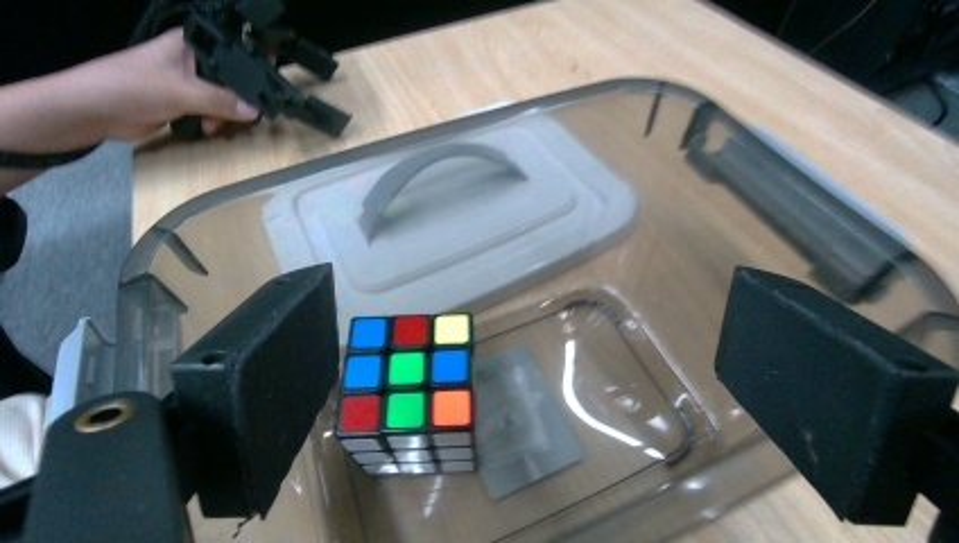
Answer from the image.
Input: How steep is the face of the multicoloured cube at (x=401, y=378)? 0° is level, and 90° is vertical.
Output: 0 degrees
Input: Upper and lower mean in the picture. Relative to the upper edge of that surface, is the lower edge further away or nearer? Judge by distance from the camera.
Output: nearer
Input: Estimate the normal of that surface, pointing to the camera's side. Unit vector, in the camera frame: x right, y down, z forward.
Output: [-0.03, -0.62, -0.78]
